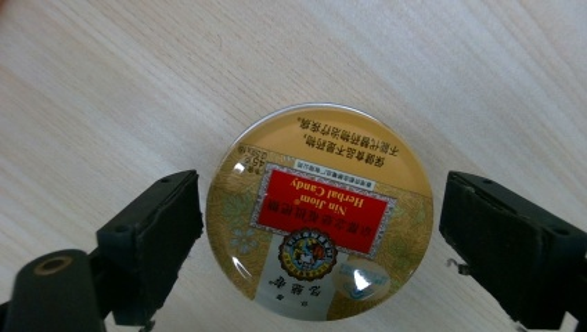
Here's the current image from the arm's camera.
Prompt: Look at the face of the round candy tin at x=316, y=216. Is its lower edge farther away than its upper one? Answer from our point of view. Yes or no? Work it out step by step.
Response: Normal (right, down, forward): x=-0.01, y=0.16, z=-0.99
Result: Yes.

